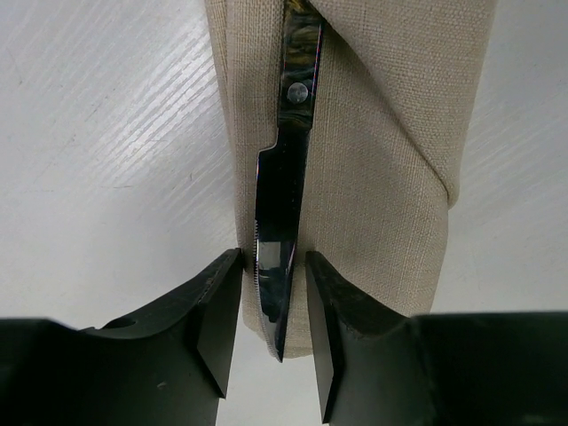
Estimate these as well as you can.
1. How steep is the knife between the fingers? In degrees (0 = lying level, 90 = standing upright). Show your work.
Ends: upper column 307, row 0; lower column 263, row 359
Axis, lower to upper (right, down, forward): (0.12, -0.94, -0.32)
Up: (-0.02, 0.50, -0.86)
Result: 12 deg
